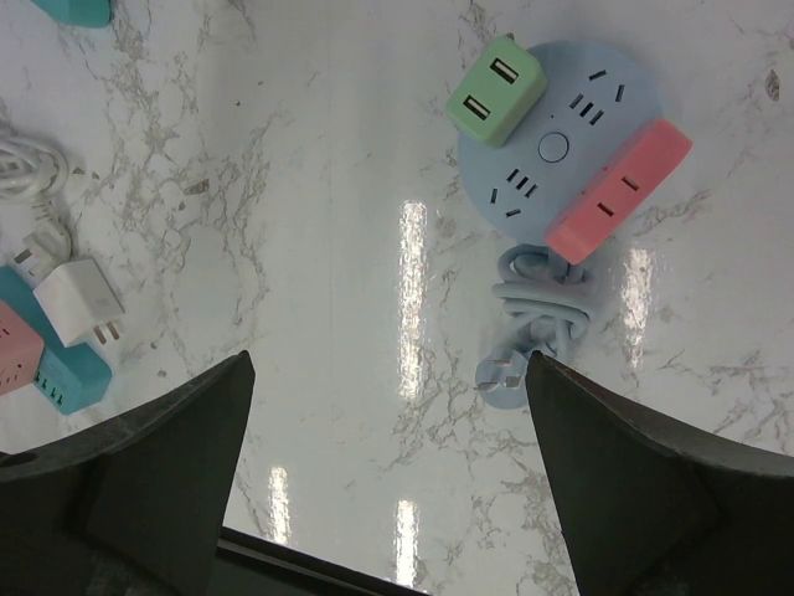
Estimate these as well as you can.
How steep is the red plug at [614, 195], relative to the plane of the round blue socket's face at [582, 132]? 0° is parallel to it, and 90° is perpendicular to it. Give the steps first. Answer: Ends: lower [557, 253]; upper [678, 129]
Axis, upper to lower (right, down, forward): x=-0.60, y=0.70, z=0.39
Other normal: x=-0.37, y=0.18, z=-0.91
Result: 0 degrees
